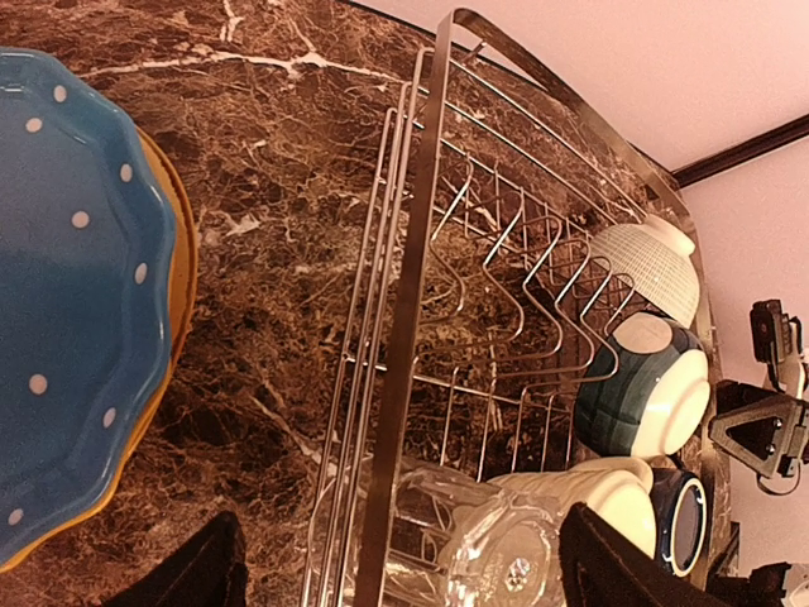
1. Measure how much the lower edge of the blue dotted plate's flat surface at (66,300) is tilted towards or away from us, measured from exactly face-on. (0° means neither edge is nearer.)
Towards us by 14 degrees.
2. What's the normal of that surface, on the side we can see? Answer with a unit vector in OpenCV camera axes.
x=0.58, y=-0.23, z=-0.78
